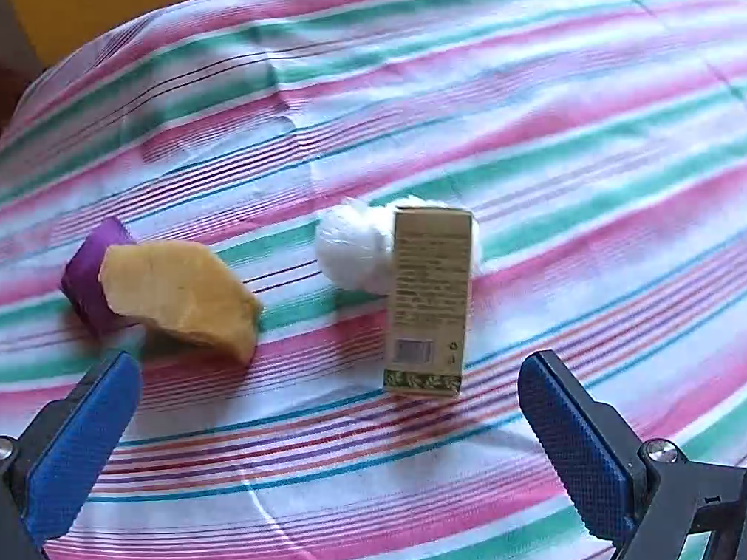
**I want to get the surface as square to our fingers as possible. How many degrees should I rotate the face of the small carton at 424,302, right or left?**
Turn it right by 16 deg

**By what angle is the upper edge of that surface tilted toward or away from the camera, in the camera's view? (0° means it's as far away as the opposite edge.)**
Toward by 8 deg

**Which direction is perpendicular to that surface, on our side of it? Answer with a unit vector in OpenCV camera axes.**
(-0.17, 0.09, -0.98)

